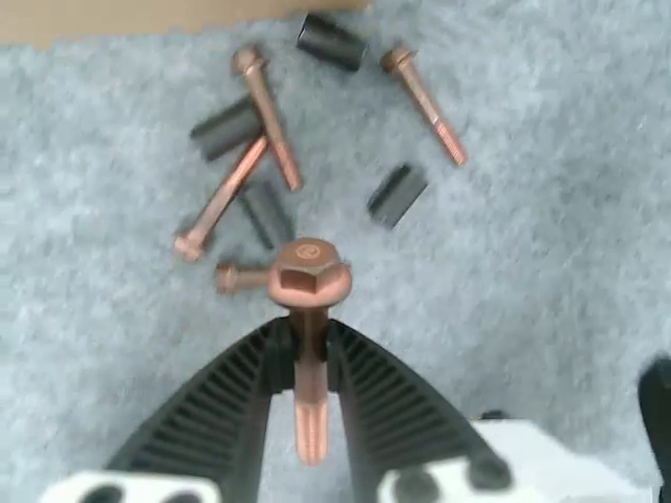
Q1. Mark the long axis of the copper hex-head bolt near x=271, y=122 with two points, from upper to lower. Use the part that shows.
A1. x=242, y=47 and x=297, y=190

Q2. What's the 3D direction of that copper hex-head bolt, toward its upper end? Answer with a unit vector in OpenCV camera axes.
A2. (-0.34, -0.90, -0.26)

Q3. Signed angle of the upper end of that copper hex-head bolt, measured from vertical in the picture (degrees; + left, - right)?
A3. 21

